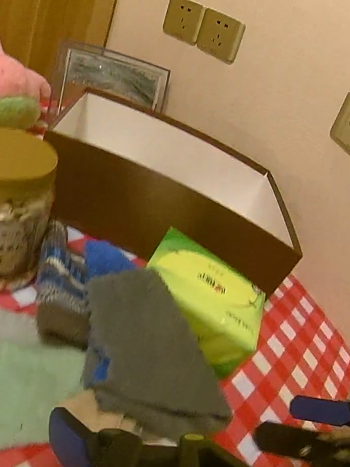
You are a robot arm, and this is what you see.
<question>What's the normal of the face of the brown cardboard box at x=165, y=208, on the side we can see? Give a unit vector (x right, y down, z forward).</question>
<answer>[-0.07, 0.55, -0.83]</answer>
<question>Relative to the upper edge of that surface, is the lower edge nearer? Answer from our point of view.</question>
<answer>nope</answer>
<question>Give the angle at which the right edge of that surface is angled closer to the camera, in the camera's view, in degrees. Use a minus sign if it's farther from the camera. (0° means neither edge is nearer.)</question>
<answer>5</answer>
